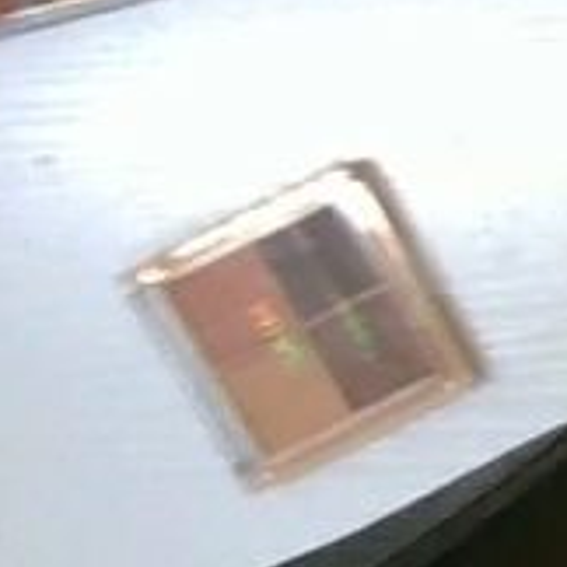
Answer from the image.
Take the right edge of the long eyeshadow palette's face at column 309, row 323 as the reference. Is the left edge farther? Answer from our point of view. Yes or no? Yes
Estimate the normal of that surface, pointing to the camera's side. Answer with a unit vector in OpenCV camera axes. (-0.42, 0.14, -0.90)
